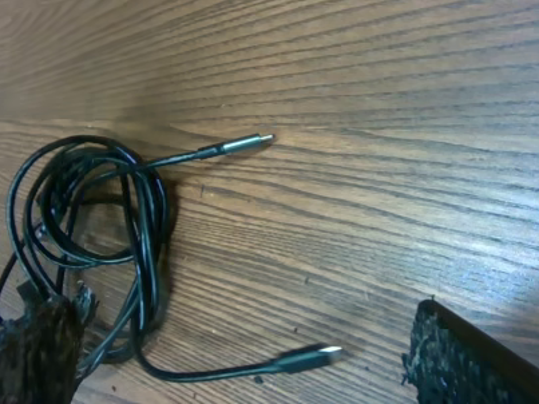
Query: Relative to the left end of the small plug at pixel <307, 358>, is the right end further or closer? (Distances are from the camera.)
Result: Closer
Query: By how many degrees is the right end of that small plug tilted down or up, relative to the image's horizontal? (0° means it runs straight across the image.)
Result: 12° up
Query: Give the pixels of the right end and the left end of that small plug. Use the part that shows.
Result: <343, 351> and <271, 365>
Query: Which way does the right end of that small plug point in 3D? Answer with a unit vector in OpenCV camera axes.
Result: (0.83, -0.34, -0.44)
